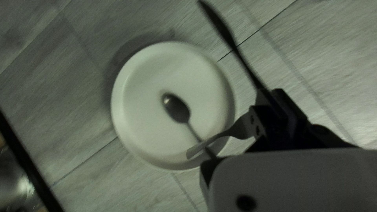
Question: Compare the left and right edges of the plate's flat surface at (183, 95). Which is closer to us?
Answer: right

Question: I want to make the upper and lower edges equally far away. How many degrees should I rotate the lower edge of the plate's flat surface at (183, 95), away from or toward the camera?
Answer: turn it 1° toward the camera

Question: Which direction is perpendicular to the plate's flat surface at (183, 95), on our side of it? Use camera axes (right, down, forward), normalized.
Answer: [-0.21, 0.06, -0.97]

